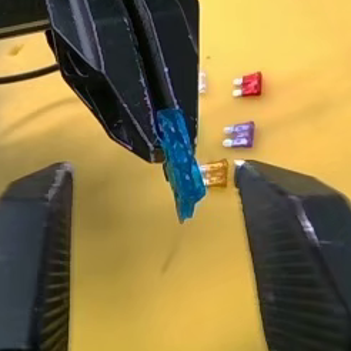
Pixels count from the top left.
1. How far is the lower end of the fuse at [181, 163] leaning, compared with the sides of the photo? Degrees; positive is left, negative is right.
-14
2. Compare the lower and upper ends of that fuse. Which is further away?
upper
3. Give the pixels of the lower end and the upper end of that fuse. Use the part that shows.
[194, 218] and [168, 109]
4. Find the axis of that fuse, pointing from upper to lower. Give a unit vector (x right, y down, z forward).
(0.22, 0.96, -0.15)
